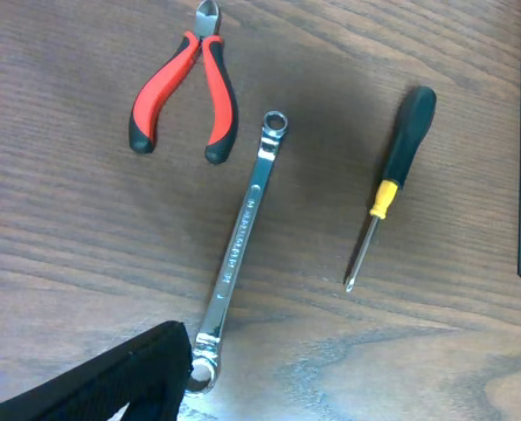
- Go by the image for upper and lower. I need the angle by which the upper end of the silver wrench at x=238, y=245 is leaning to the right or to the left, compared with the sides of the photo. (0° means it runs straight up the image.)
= 17° to the right.
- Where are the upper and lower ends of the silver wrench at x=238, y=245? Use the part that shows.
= x=280, y=112 and x=191, y=394
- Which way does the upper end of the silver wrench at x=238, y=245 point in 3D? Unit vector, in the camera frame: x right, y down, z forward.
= [0.28, -0.94, 0.18]
